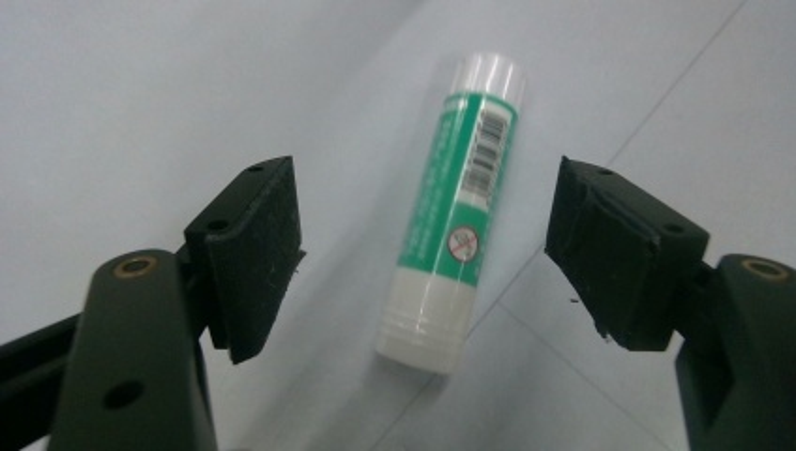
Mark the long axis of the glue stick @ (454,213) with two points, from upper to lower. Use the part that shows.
(495,54) and (414,365)
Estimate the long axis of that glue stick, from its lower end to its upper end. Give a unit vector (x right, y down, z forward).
[0.27, -0.95, 0.16]
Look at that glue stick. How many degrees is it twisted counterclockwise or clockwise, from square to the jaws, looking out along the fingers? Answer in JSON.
{"direction": "clockwise", "degrees": 17}
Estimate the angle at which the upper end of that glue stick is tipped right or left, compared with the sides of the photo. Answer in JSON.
{"direction": "right", "degrees": 15}
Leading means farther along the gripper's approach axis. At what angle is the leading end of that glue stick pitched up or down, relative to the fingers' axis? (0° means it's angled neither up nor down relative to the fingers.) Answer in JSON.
{"direction": "up", "degrees": 63}
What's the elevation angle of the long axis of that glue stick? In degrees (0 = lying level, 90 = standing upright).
1°
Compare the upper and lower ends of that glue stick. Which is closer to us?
Lower
